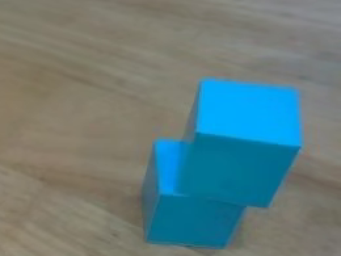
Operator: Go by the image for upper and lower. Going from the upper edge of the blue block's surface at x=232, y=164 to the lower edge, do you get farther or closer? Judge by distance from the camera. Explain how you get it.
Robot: Normal (right, down, forward): [-0.05, 0.63, -0.78]
Result: farther
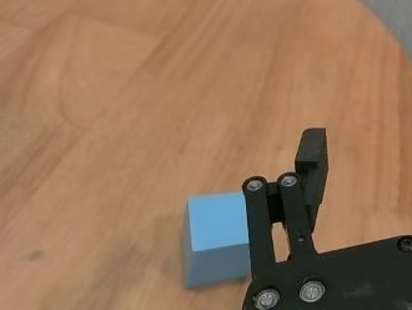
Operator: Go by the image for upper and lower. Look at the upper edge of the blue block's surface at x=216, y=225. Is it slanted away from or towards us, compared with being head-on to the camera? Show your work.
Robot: Normal (right, down, forward): [0.10, -0.66, -0.75]
Result: away from us
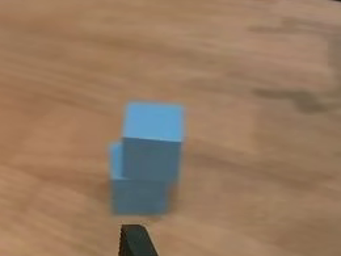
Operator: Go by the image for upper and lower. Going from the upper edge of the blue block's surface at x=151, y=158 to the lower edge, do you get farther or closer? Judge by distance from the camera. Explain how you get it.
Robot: Normal (right, down, forward): [0.01, 0.65, -0.76]
Result: farther
